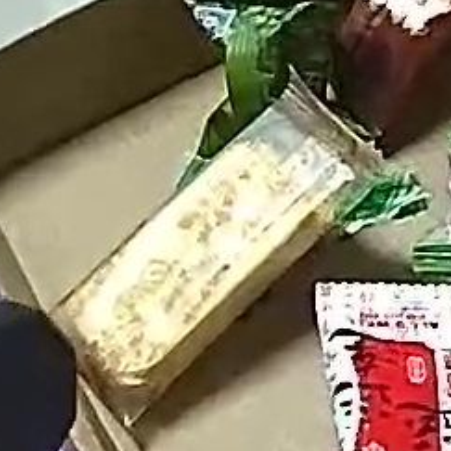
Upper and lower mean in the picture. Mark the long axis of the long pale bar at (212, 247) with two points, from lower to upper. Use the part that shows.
(84, 383) and (344, 113)
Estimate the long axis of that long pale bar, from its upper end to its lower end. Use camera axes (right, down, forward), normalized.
x=-0.70, y=0.71, z=-0.12
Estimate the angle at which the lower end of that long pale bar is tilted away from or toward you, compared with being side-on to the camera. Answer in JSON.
{"direction": "toward", "degrees": 6}
